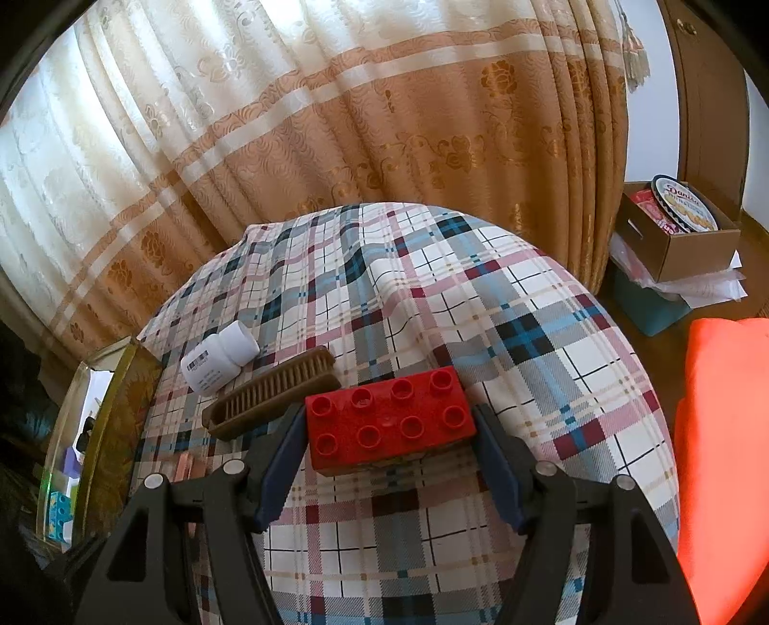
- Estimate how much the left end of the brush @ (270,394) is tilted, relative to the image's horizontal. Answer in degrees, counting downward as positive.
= 30
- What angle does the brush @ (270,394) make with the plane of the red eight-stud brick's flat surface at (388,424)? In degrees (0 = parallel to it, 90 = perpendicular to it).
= 11 deg
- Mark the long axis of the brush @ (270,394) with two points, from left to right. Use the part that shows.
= (207,432) and (334,357)
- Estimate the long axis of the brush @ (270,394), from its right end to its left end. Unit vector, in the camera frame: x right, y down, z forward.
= x=-0.86, y=0.50, z=-0.05
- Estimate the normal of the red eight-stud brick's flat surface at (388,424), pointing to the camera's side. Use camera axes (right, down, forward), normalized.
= x=-0.08, y=-0.60, z=-0.80
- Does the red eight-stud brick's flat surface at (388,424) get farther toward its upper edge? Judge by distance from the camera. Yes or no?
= yes
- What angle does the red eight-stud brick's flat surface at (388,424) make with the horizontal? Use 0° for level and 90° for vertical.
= 18 deg
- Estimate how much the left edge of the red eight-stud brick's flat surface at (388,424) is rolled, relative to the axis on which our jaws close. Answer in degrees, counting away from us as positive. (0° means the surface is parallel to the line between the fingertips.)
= 4
